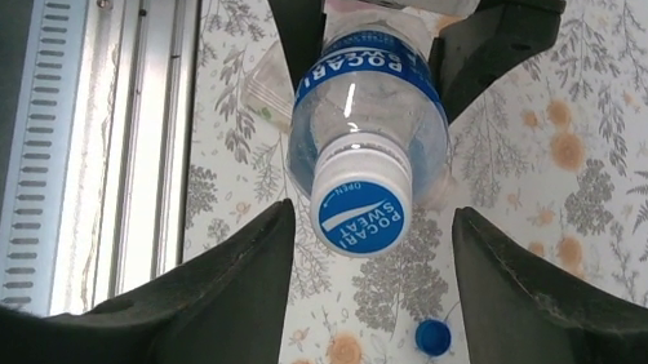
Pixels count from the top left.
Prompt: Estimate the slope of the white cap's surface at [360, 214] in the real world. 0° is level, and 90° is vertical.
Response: 42°

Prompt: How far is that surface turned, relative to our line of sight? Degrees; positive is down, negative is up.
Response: 32

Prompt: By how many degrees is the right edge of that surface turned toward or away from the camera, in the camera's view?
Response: Toward by 4°

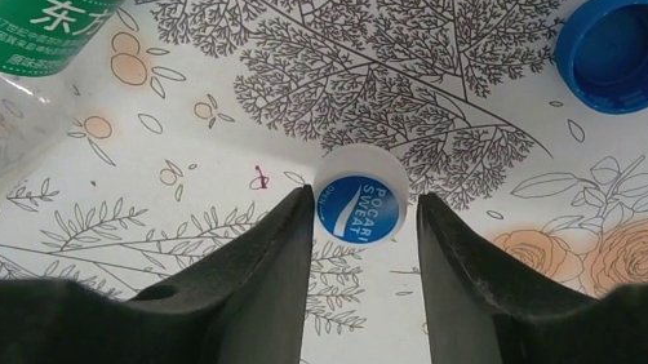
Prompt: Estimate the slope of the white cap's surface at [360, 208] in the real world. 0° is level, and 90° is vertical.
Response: 11°

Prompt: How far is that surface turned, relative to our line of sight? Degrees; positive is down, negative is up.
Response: 23

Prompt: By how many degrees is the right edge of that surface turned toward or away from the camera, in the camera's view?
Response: Toward by 5°

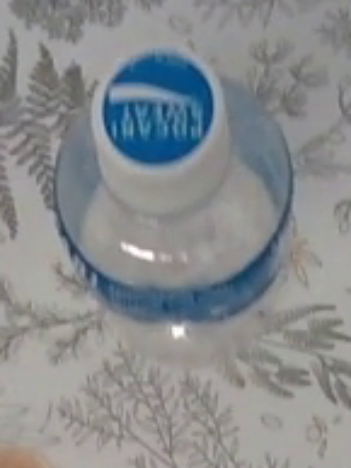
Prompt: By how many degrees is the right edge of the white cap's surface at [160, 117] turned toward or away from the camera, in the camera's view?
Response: Toward by 5°

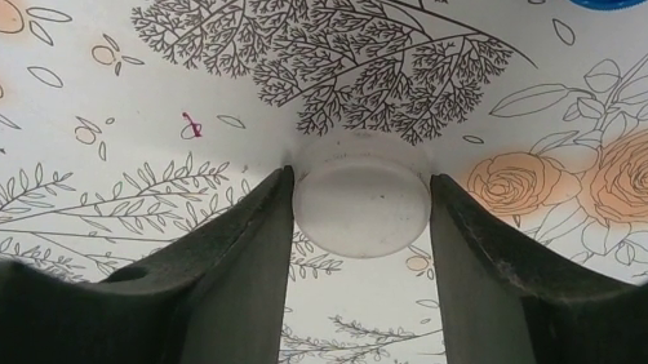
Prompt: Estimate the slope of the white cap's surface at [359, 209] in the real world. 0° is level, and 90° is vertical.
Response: 4°

